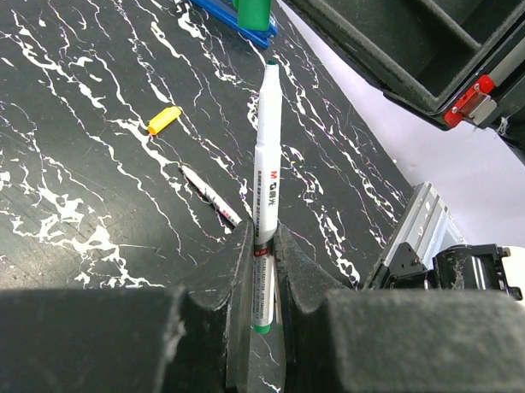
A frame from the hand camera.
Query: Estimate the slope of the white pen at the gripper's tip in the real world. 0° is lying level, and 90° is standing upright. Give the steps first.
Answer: Ends: upper (x=271, y=61); lower (x=261, y=333)
Axis, lower to upper (right, down, forward): x=0.03, y=-0.90, z=-0.44
Up: x=0.57, y=-0.36, z=-0.74
Result: 42°
